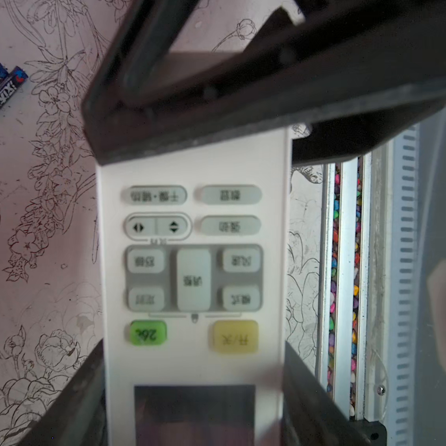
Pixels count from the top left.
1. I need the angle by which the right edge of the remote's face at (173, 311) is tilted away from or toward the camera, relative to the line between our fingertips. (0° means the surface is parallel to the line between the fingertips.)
1 degree away from the camera
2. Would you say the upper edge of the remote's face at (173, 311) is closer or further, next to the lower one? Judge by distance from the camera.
closer
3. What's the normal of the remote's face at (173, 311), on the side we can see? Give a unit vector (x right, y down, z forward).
(0.14, 0.17, -0.97)
